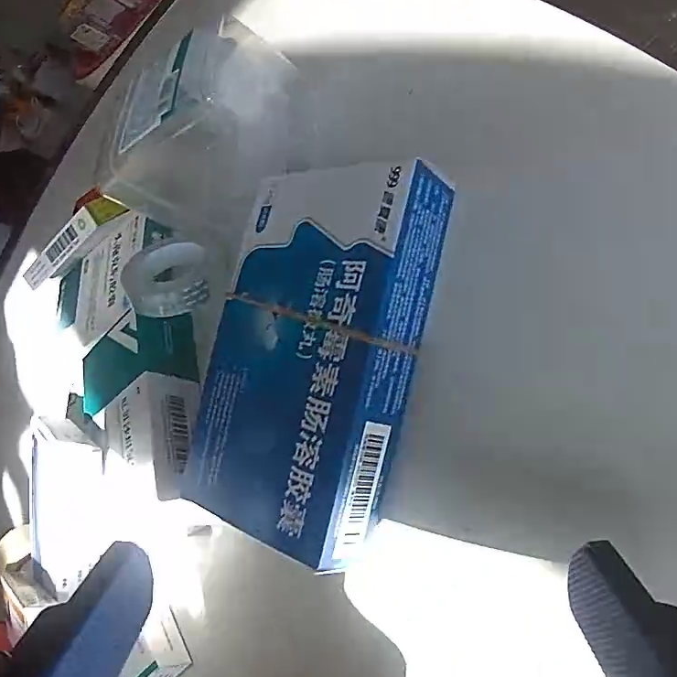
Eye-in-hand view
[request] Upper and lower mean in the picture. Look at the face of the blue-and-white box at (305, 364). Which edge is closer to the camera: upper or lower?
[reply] the lower edge
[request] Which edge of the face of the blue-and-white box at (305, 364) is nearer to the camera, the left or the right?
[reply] the right edge
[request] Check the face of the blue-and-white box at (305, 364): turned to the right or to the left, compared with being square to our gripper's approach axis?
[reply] to the left
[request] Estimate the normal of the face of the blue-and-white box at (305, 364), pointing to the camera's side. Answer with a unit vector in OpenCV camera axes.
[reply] (-0.60, -0.25, -0.76)
